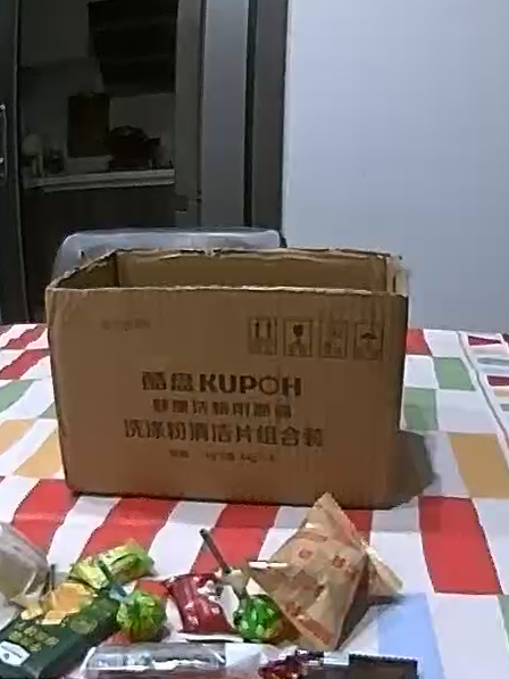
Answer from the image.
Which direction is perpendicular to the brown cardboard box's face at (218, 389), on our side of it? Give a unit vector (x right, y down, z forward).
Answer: (-0.16, 0.31, -0.94)
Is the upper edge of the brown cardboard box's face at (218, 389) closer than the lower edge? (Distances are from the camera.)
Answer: Yes
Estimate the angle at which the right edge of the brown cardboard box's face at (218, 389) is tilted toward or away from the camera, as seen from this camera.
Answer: Toward the camera by 13 deg
